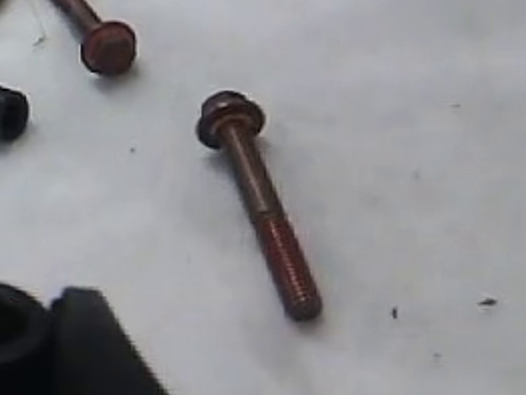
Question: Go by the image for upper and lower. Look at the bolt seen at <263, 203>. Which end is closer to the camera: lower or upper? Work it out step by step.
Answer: Ends: upper <219, 92>; lower <309, 320>
Axis, lower to upper (right, down, forward): x=-0.29, y=-0.77, z=0.57
Result: lower

